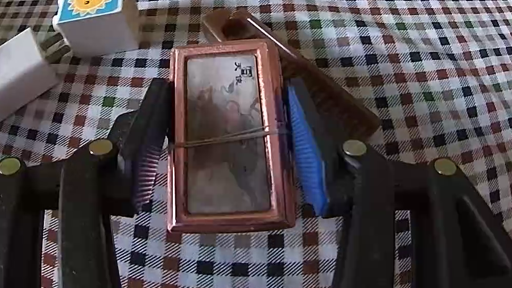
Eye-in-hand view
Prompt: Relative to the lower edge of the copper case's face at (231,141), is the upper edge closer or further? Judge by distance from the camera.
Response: Further

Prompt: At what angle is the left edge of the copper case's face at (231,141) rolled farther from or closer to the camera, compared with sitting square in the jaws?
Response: 8° farther from the camera

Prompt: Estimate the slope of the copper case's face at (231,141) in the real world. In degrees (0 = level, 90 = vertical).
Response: 9°

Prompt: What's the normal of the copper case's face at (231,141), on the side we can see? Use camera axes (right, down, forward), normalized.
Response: (-0.04, -0.18, -0.98)

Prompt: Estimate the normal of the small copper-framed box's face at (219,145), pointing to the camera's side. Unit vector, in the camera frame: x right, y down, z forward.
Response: (-0.04, -0.18, -0.98)

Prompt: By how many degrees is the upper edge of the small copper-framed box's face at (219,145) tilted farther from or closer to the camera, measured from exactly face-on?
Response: 10° farther from the camera

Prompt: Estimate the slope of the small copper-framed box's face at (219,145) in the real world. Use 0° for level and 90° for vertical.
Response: 9°

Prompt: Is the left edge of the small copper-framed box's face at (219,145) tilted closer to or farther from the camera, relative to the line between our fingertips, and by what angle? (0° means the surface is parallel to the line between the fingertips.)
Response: 8° farther from the camera

